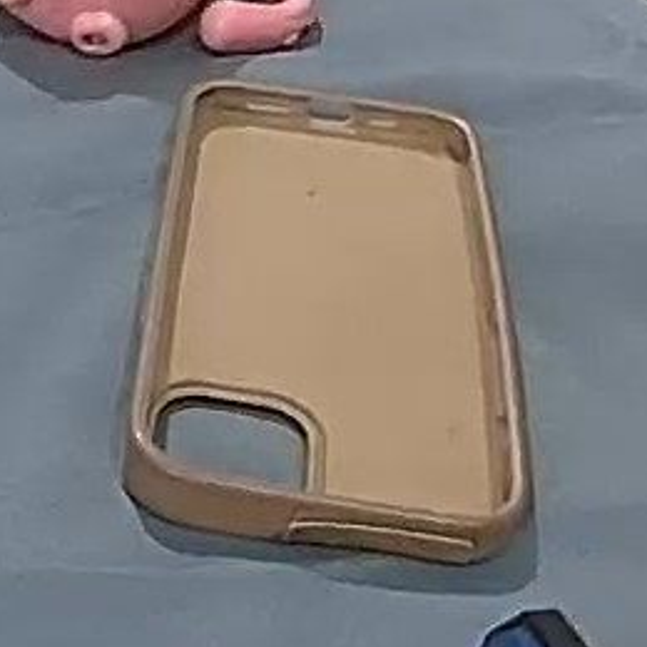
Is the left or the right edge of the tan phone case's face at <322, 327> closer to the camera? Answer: Left
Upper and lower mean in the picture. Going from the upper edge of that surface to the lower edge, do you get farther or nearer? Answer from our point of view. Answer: Nearer
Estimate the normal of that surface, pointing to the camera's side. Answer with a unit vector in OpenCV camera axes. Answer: [0.15, -0.79, -0.60]
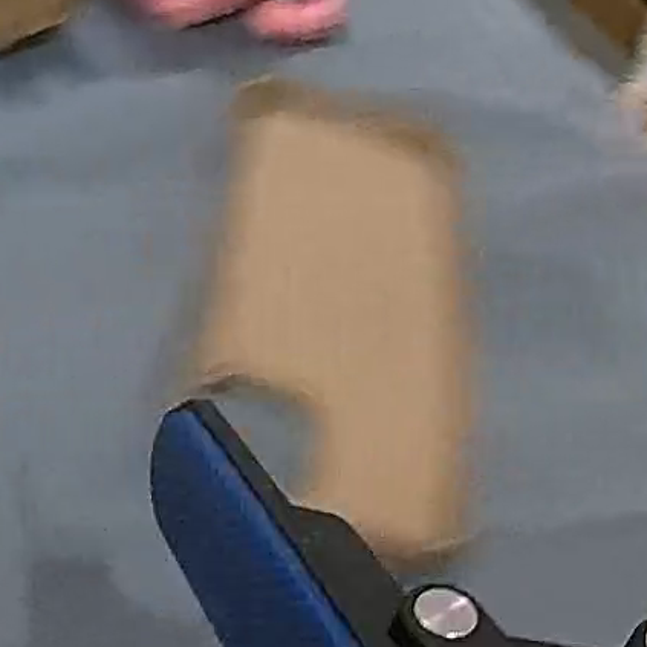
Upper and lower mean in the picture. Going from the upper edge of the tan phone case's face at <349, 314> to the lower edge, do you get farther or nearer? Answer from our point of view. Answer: Nearer
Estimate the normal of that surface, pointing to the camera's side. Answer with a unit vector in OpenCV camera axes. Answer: [0.37, -0.62, -0.69]
